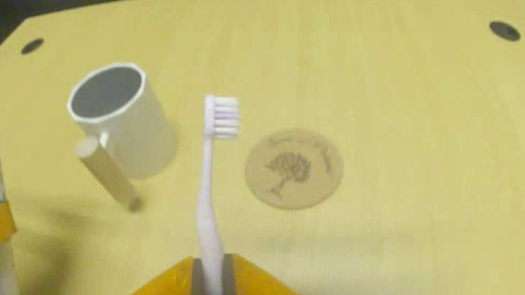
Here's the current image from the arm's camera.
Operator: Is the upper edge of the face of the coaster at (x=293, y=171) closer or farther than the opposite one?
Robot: farther
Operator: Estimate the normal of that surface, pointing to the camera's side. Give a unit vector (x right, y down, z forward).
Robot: (-0.11, -0.59, -0.80)
